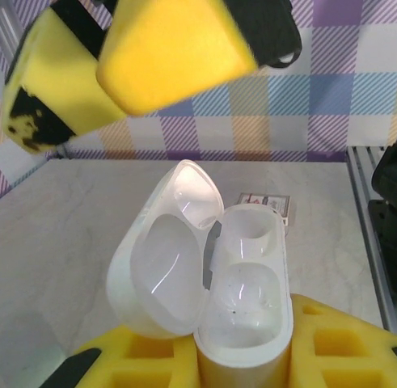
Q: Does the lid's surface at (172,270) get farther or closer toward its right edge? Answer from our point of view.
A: farther
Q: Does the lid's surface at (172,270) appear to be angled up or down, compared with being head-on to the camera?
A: up
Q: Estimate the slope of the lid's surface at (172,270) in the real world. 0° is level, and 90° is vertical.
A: 57 degrees
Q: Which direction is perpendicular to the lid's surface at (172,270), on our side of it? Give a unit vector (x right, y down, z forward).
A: x=0.75, y=-0.53, z=-0.40
